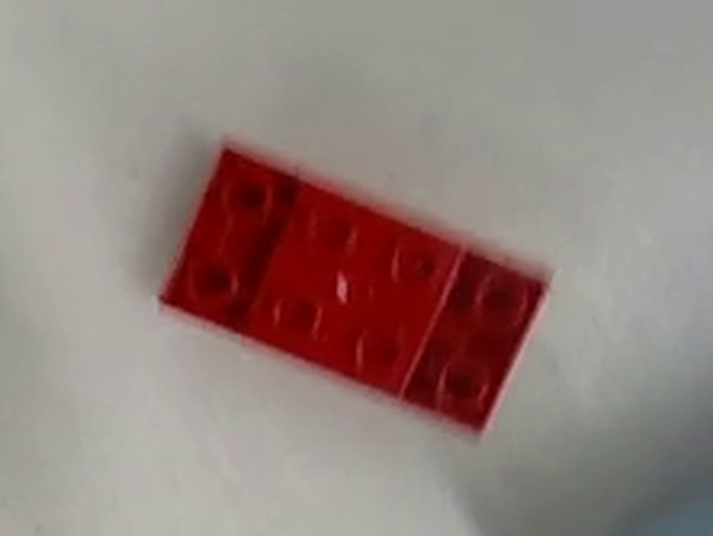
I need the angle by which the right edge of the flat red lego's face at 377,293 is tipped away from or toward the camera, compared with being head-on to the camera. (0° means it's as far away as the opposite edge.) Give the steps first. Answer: Normal (right, down, forward): [0.06, -0.01, -1.00]
Result: 4 deg away from the camera
